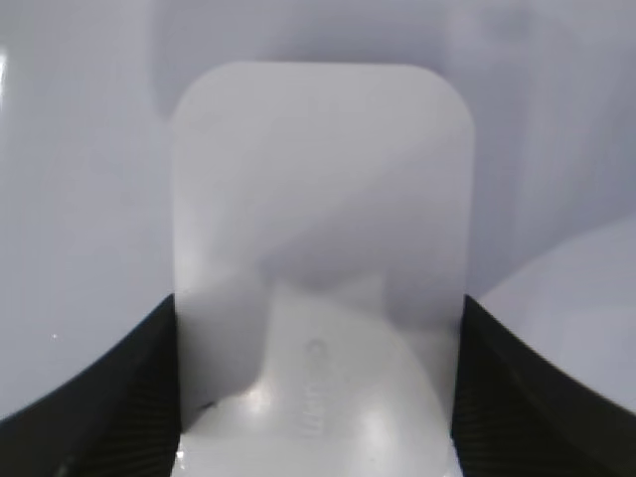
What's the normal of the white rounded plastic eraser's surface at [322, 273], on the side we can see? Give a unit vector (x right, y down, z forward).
(0.02, 0.20, -0.98)
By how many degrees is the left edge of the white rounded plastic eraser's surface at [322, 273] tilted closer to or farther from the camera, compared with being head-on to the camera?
Closer to the camera by 2°.
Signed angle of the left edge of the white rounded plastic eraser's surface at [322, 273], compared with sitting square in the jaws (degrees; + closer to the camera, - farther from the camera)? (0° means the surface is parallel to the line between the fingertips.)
0
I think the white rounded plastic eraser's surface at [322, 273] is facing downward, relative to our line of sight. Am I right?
Yes.
